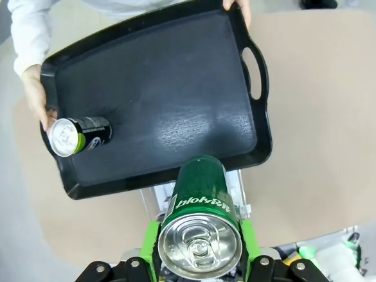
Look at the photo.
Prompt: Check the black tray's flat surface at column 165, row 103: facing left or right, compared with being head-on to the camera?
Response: left

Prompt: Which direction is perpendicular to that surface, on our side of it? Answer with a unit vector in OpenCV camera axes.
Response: (-0.15, 0.11, -0.98)

